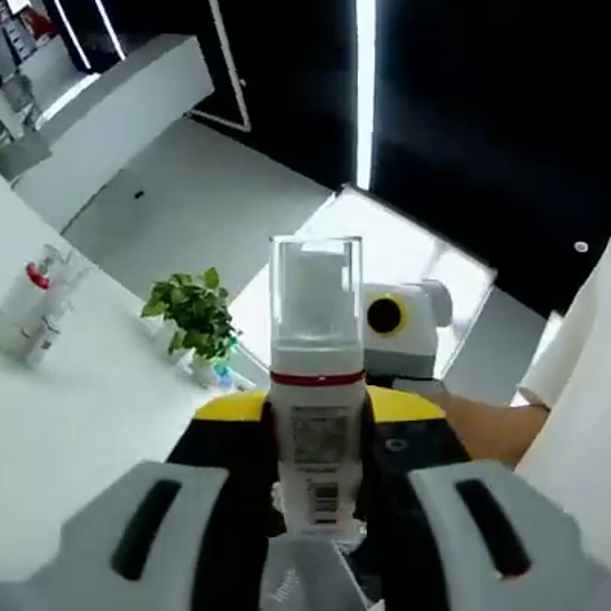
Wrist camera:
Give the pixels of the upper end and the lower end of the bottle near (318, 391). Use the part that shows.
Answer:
(318, 237) and (319, 540)
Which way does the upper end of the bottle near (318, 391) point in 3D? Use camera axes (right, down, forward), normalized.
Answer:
(0.00, -0.99, -0.16)
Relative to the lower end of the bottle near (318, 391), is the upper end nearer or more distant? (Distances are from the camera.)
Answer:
nearer
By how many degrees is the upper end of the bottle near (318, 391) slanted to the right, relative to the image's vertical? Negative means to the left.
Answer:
0
